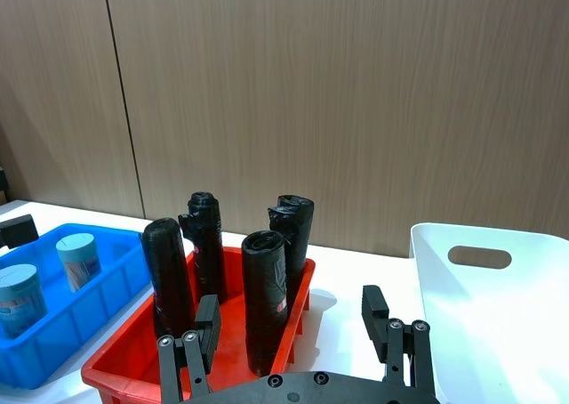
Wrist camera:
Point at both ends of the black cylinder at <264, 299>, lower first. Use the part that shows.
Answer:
<264, 375> and <263, 230>
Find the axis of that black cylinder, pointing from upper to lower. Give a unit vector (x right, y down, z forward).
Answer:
(-0.02, 0.92, 0.40)
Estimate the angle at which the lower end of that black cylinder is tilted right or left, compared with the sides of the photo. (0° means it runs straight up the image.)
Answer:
0°
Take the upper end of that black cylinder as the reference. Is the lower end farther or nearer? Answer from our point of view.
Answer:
farther
